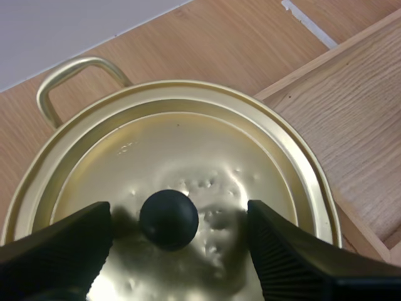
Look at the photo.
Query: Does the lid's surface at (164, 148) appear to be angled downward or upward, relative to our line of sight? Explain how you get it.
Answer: Normal (right, down, forward): (-0.02, -0.41, -0.91)
Result: Up
